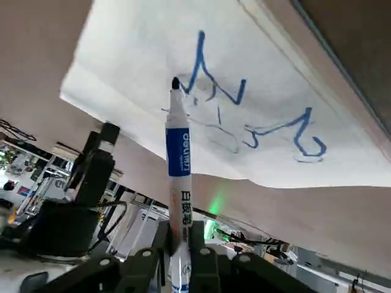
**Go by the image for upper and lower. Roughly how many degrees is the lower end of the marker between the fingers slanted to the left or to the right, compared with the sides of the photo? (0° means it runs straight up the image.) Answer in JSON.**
{"direction": "right", "degrees": 2}

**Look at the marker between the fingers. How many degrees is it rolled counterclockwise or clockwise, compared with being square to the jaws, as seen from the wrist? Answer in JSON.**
{"direction": "CCW", "degrees": 1}

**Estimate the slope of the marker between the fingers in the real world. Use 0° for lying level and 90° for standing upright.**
56°

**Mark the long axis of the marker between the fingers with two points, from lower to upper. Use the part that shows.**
(184, 292) and (175, 77)

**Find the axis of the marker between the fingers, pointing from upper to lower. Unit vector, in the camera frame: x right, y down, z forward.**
(0.03, 1.00, 0.07)

